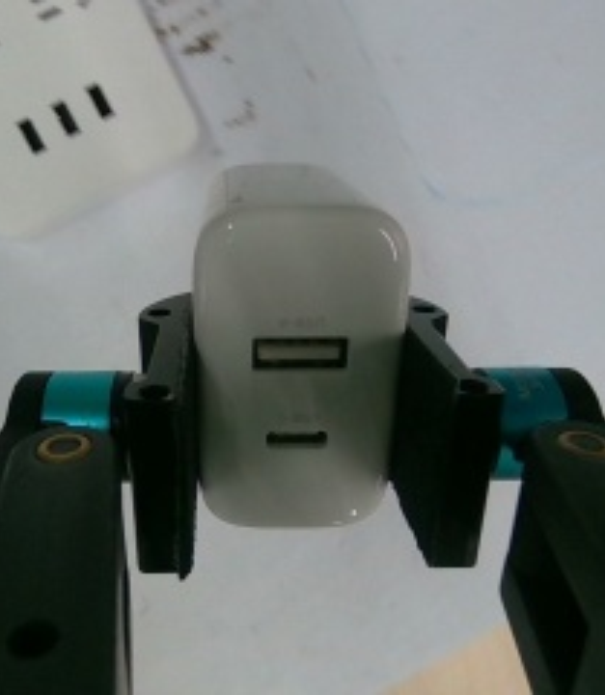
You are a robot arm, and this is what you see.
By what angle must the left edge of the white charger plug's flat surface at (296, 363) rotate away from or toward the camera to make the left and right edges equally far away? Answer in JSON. {"turn": "away", "degrees": 6}
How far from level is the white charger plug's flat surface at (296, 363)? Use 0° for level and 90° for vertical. 12°
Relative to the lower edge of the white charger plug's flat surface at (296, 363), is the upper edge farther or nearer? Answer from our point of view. nearer
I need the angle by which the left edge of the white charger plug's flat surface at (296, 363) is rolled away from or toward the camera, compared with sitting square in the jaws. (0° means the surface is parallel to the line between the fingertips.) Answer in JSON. {"direction": "none", "degrees": 0}
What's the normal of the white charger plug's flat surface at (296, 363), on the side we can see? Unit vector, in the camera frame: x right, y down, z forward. (0.11, 0.30, -0.95)
